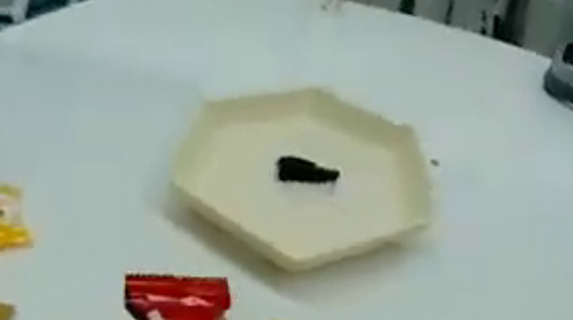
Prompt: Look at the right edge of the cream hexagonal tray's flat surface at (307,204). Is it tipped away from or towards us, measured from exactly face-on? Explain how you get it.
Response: Normal (right, down, forward): x=0.11, y=-0.80, z=-0.59
Result: Away

